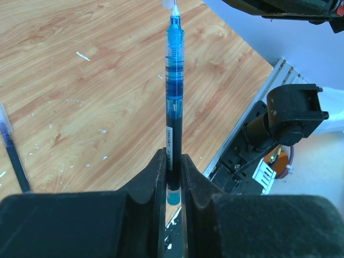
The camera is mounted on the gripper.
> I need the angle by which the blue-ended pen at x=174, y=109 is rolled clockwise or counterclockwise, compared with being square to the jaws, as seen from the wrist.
1° counterclockwise
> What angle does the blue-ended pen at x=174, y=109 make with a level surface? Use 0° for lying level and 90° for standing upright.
41°
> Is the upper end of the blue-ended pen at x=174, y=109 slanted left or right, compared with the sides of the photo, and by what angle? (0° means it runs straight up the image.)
0°
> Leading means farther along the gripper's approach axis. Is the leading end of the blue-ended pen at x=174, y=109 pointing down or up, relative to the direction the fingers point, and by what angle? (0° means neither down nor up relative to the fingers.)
61° up
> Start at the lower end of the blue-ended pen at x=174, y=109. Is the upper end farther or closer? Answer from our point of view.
closer
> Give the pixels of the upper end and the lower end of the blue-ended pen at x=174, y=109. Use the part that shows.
x=174, y=4 and x=173, y=205
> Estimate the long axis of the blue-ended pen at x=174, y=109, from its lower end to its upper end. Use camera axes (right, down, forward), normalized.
x=0.00, y=-0.94, z=-0.35
